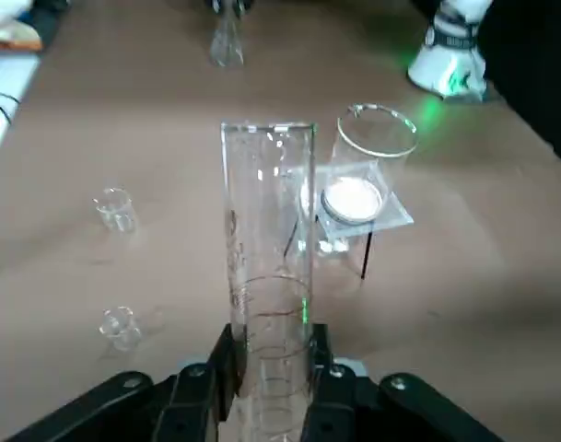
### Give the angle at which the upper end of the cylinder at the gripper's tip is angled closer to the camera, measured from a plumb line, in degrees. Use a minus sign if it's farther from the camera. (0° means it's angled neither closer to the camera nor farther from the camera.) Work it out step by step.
Ends: upper x=262, y=123; lower x=279, y=441
Axis, lower to upper (right, down, forward): (-0.04, -0.97, -0.24)
Up: (0.09, -0.63, -0.77)
Result: -36

